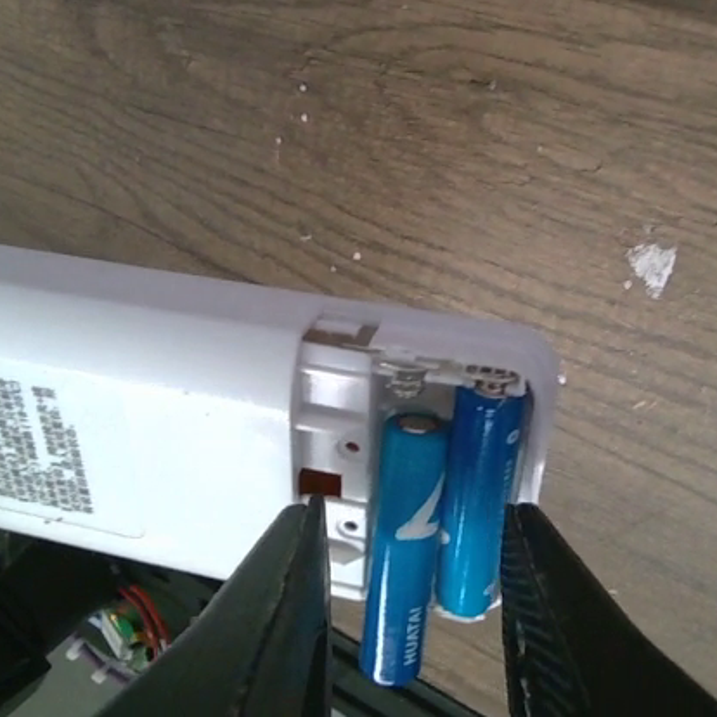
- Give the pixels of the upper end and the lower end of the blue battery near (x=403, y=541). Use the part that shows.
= (x=418, y=413) and (x=386, y=685)
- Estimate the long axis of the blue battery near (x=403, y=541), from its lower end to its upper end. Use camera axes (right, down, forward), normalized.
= [0.08, -0.94, -0.32]
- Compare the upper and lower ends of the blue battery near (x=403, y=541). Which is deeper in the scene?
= Lower
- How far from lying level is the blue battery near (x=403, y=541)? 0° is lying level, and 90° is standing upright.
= 8 deg
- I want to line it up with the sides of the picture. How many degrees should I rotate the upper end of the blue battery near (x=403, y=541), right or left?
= Turn it left by 7 deg
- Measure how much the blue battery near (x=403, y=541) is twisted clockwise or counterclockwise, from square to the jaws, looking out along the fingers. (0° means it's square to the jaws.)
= Clockwise by 7 deg
